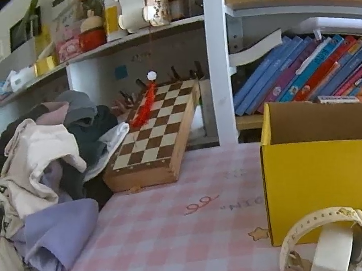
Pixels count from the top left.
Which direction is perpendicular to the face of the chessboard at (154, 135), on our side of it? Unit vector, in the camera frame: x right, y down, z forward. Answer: [-0.32, -0.73, -0.61]
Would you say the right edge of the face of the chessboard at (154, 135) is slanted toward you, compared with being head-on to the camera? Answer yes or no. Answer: yes
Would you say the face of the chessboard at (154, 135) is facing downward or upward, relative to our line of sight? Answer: up
